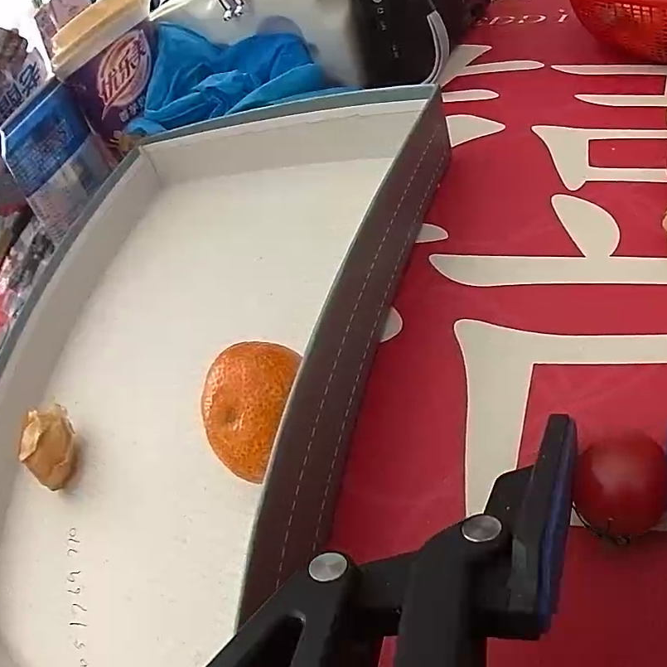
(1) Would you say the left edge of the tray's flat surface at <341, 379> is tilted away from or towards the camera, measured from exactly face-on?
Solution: Towards.
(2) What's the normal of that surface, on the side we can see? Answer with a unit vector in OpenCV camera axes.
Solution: (0.87, 0.06, -0.49)
